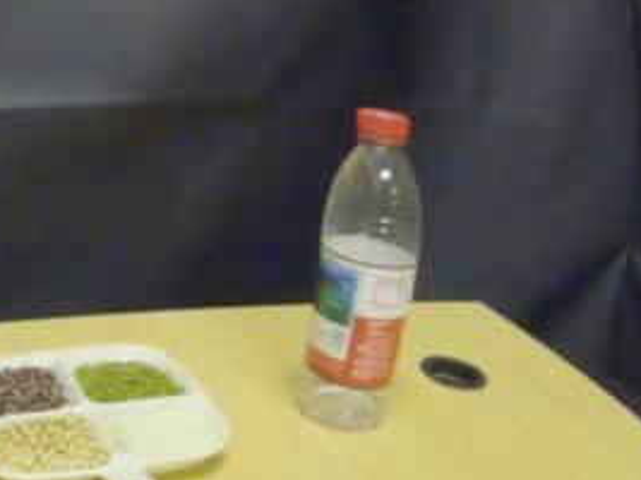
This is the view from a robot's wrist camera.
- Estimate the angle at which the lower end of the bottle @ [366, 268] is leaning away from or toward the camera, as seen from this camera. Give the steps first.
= Ends: lower [336, 428]; upper [378, 108]
Axis, upper to lower (right, down, forward): [-0.14, 0.98, 0.13]
Result: Away by 10°.
